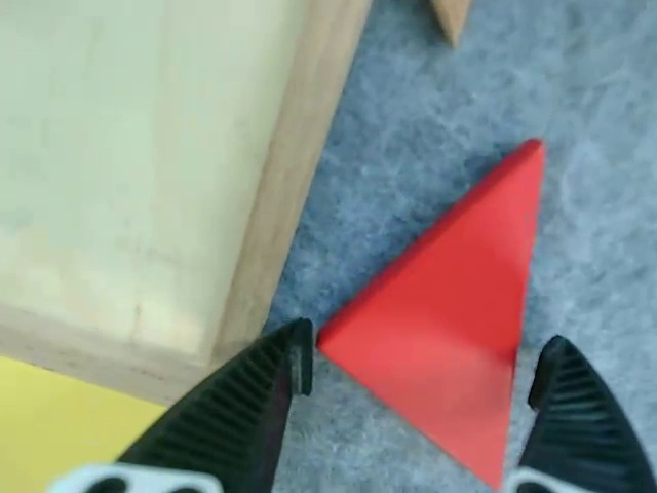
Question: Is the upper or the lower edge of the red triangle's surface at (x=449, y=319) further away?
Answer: lower

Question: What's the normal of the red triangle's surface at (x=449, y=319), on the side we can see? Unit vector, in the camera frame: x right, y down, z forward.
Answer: (-0.07, 0.38, -0.92)

